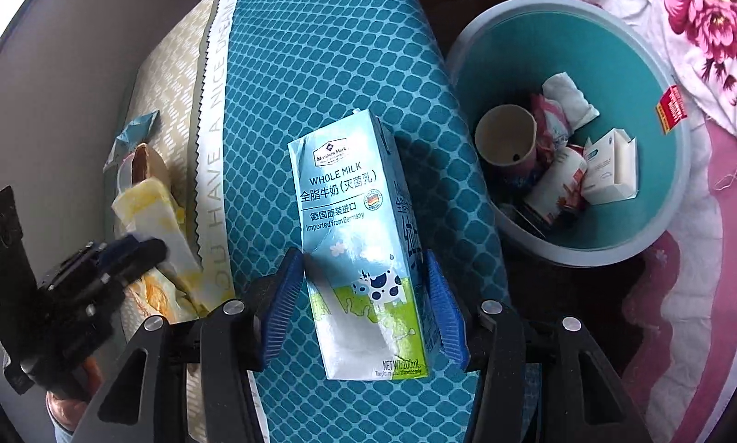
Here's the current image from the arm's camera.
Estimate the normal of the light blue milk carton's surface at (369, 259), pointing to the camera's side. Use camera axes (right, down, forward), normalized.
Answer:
[-0.37, -0.08, -0.92]
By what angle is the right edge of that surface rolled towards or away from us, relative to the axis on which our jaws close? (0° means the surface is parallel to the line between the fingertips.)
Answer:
Towards by 23°.
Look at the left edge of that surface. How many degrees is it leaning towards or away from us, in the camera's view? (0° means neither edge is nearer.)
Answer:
Away by 22°.
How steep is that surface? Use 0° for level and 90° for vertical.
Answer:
1°.
